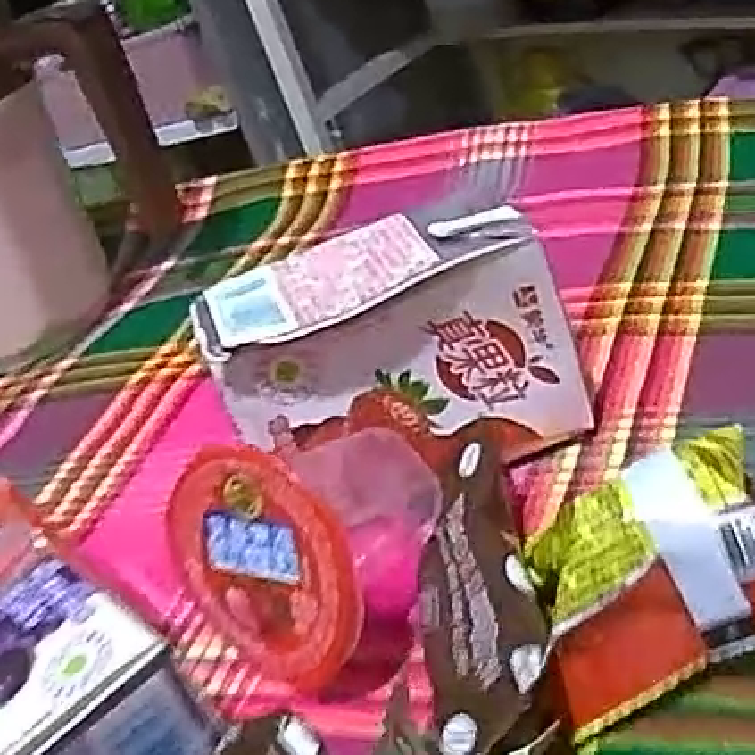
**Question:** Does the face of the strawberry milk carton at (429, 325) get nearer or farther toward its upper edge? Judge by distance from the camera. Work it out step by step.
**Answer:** Normal (right, down, forward): [0.17, 0.40, -0.90]
Result: Nearer

